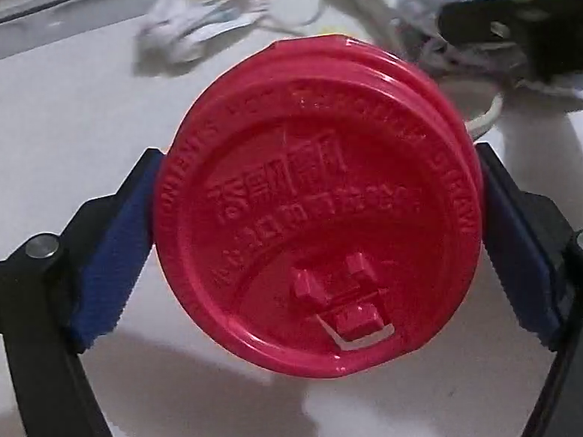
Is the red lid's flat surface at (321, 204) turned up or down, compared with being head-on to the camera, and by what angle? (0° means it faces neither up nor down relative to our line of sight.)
down by 21°

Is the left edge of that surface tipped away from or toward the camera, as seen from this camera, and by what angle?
away from the camera by 1°

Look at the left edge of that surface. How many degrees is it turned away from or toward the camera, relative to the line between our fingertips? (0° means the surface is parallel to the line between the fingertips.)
away from the camera by 3°

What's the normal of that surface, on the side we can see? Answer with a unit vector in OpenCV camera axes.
[-0.07, 0.39, -0.92]

